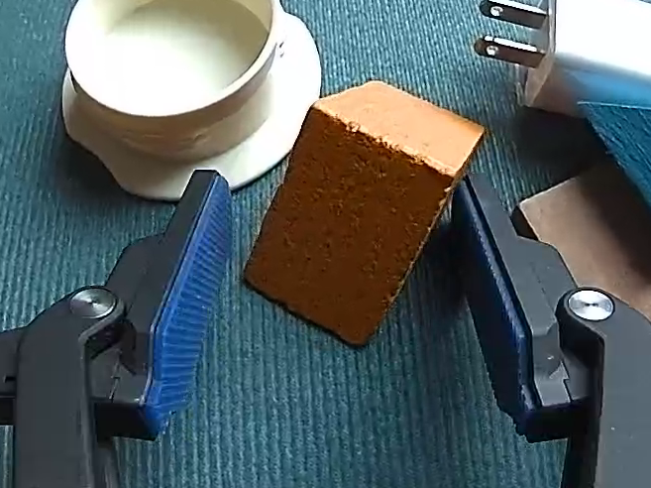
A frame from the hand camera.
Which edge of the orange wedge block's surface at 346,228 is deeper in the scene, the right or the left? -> Left
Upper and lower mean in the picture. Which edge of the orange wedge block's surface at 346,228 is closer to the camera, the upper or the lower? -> Upper
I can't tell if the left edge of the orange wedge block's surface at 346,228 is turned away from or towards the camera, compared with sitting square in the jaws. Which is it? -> Away
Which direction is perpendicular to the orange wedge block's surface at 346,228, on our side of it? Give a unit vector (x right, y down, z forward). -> x=-0.37, y=0.34, z=-0.87
